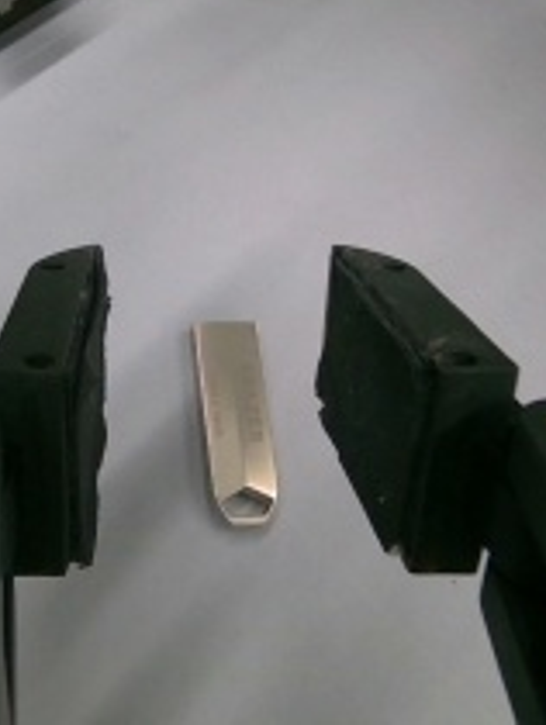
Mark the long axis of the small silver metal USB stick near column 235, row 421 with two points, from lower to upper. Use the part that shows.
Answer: column 249, row 527 and column 221, row 319
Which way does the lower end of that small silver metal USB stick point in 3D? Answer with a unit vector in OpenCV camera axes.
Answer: [0.15, 0.94, -0.30]
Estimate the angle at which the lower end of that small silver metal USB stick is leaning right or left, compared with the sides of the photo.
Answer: 8 degrees right.
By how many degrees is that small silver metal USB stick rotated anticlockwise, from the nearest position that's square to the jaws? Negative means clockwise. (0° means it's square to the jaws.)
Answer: 7
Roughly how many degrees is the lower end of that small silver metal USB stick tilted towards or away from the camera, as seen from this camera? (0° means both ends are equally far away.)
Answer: 14 degrees towards.
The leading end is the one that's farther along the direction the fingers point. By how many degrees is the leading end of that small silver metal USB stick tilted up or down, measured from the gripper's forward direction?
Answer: 50 degrees up.
